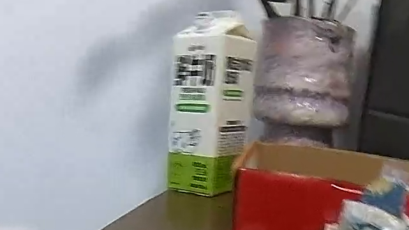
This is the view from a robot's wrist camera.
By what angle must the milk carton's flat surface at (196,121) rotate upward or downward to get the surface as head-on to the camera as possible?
Turn it up by 2°.
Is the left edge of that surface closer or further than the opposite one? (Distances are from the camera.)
Further.
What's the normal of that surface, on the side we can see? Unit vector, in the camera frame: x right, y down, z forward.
(-0.60, 0.01, -0.80)
